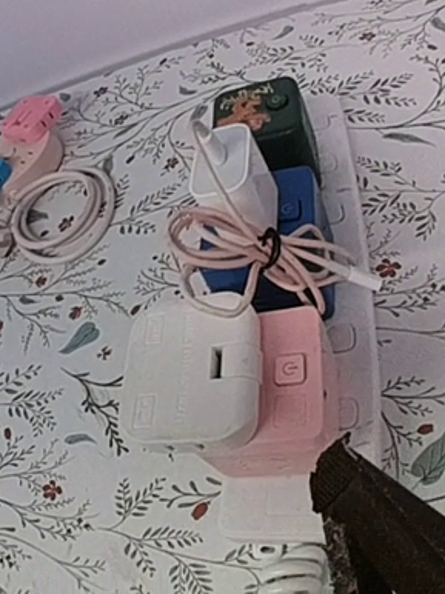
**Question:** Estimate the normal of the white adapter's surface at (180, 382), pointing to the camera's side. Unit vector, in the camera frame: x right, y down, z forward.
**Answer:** [-0.32, -0.50, -0.80]

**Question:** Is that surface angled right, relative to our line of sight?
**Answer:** no

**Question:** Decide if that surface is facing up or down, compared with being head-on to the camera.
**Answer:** up

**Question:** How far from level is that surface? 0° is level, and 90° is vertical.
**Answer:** 0 degrees

